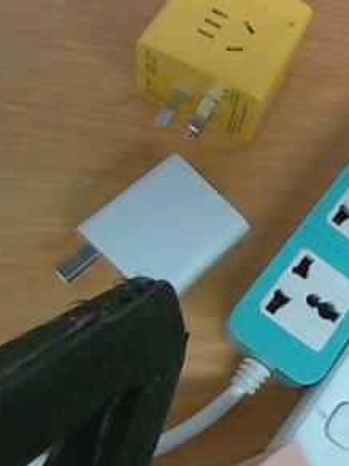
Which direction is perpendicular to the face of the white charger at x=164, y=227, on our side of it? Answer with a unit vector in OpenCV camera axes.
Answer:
[0.00, -0.23, -0.97]
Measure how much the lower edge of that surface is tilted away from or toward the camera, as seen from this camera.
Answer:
14° toward
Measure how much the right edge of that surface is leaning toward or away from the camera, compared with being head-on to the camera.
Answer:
1° toward
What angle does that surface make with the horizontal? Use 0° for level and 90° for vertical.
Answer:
0°
